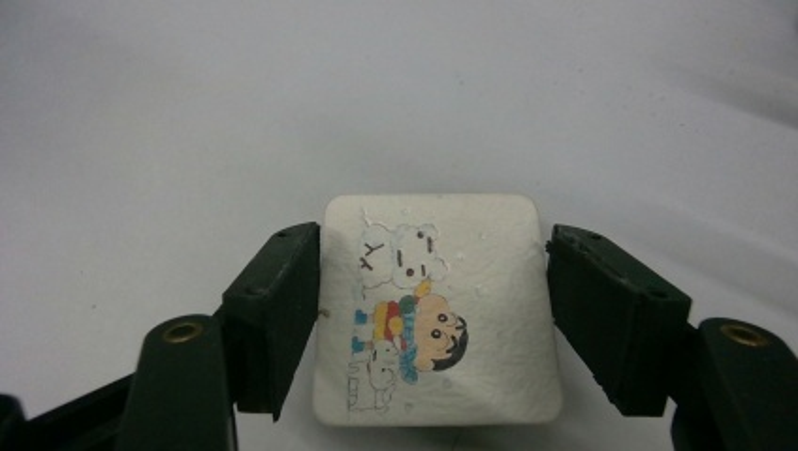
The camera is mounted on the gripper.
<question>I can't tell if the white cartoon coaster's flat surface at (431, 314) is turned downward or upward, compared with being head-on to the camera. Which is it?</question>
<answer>Up</answer>
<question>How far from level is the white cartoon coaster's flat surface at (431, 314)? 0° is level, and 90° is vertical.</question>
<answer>4 degrees</answer>
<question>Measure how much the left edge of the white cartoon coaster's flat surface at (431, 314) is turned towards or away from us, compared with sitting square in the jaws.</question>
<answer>2 degrees away</answer>
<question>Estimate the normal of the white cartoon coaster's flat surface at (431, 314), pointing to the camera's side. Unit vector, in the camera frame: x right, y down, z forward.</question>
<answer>x=-0.02, y=-0.35, z=-0.94</answer>
